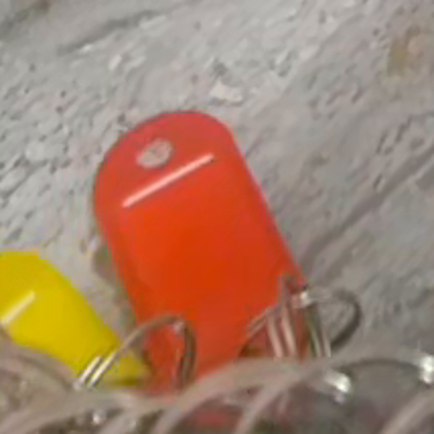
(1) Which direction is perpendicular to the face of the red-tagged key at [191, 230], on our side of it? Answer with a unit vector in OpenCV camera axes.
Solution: [-0.12, -0.53, -0.84]
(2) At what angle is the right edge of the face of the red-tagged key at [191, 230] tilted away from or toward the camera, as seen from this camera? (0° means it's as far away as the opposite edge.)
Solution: 9° toward
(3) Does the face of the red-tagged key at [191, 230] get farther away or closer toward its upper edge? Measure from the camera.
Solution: farther away
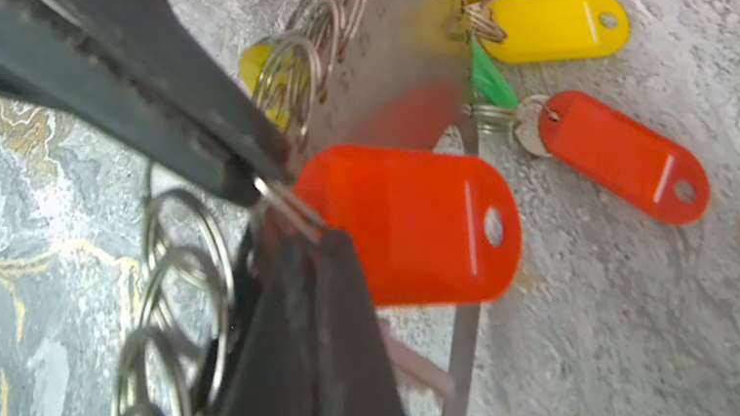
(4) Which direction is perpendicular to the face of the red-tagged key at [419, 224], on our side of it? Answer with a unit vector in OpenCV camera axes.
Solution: [0.61, -0.07, -0.79]
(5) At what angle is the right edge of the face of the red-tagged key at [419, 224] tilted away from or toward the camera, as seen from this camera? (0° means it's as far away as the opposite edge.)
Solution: 42° away
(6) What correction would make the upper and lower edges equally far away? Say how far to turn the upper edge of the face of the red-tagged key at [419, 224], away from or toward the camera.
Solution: turn it 5° toward the camera
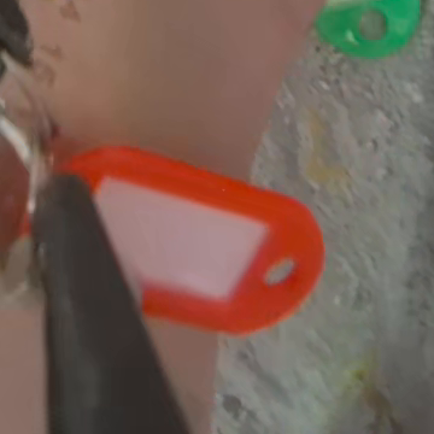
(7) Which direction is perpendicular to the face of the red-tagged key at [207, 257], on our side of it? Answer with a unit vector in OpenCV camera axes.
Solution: [0.44, 0.59, -0.68]
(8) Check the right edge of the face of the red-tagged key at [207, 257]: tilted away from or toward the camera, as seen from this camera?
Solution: away
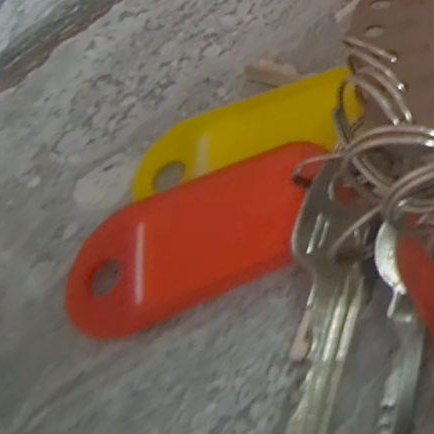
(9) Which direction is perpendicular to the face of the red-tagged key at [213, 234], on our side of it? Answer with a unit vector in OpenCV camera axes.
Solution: [-0.30, -0.24, -0.92]
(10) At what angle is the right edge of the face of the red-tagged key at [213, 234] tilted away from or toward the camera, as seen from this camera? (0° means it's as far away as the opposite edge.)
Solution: 18° toward
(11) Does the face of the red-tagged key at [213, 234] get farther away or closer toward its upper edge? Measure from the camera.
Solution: farther away
